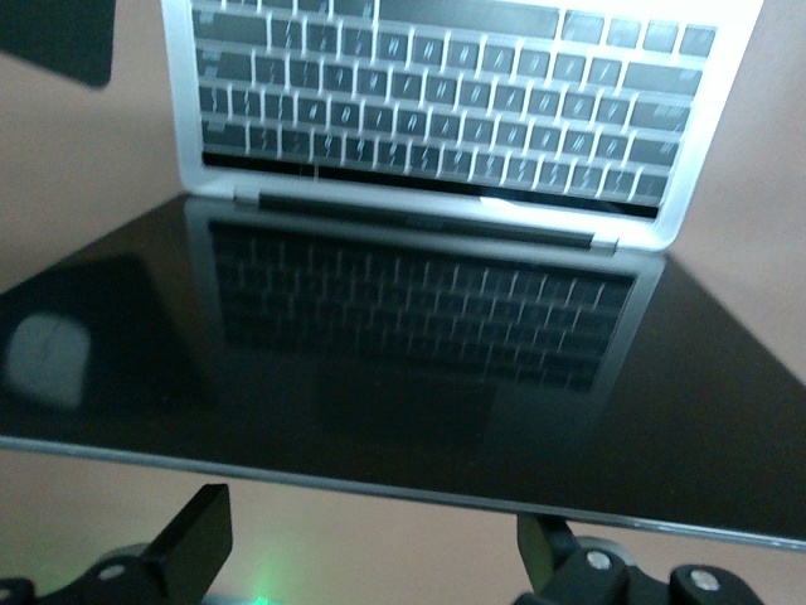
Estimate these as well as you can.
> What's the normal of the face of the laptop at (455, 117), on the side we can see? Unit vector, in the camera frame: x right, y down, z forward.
[-0.08, 0.42, -0.90]
